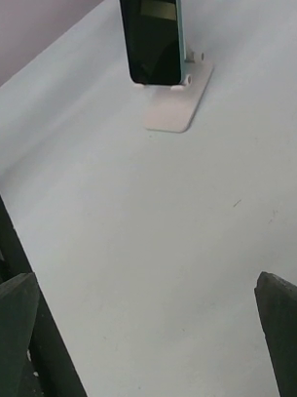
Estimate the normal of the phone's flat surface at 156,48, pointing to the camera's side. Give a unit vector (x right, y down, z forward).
x=-0.52, y=0.51, z=-0.69
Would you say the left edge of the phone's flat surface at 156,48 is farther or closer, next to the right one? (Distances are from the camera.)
farther
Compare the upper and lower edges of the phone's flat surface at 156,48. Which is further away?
lower
